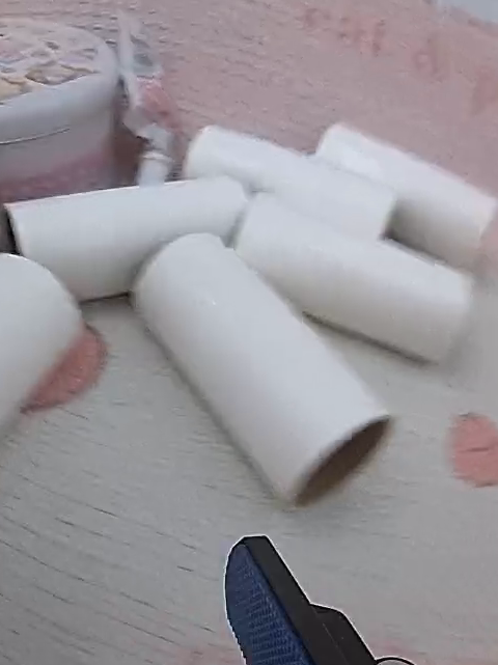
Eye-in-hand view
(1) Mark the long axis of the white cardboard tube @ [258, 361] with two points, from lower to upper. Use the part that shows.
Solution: [348, 476] and [162, 250]
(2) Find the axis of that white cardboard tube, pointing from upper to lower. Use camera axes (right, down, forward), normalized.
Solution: [0.58, 0.66, -0.47]
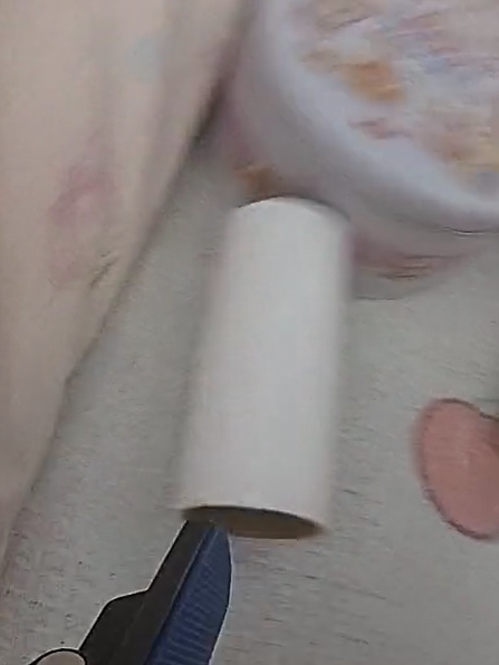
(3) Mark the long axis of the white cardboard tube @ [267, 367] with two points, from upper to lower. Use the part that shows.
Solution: [291, 198] and [249, 536]
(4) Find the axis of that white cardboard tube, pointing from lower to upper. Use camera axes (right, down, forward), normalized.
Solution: [0.13, -0.89, 0.44]
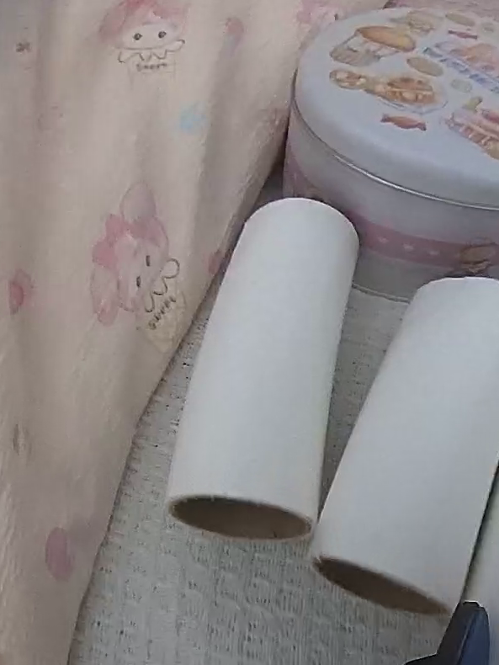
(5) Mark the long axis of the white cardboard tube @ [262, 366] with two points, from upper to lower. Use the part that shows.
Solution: [310, 200] and [237, 537]
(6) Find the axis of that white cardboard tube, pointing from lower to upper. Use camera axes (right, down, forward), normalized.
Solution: [0.20, -0.82, 0.54]
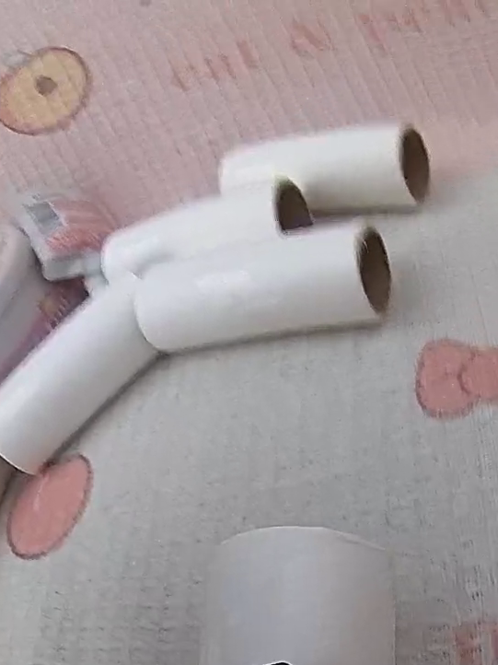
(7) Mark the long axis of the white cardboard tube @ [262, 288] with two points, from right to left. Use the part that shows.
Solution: [389, 266] and [137, 322]
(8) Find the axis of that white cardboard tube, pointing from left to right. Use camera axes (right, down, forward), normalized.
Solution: [0.86, -0.17, -0.47]
